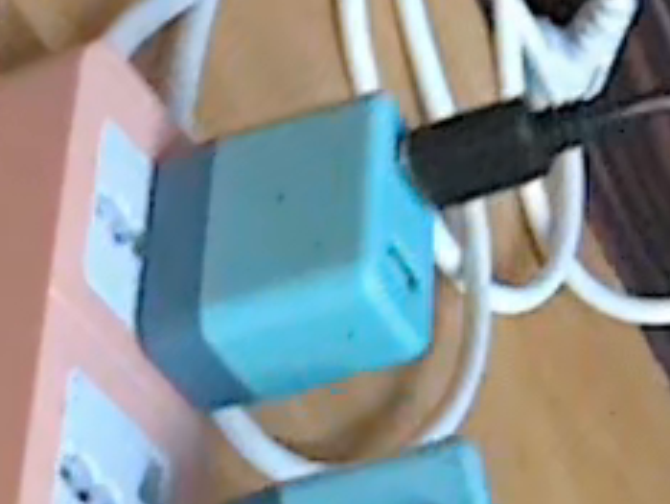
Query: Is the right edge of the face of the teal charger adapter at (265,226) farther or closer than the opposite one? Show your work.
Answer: Normal (right, down, forward): [-0.38, -0.56, -0.73]
Result: Closer.
